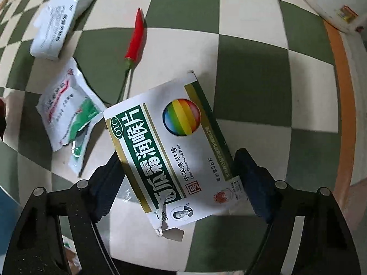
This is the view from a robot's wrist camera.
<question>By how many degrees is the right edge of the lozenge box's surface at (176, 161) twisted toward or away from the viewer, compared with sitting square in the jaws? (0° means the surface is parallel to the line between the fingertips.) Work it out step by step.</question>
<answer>Normal (right, down, forward): (0.05, -0.02, -1.00)
Line between the fingertips: (1.00, 0.00, 0.02)
Result: 2 deg away</answer>
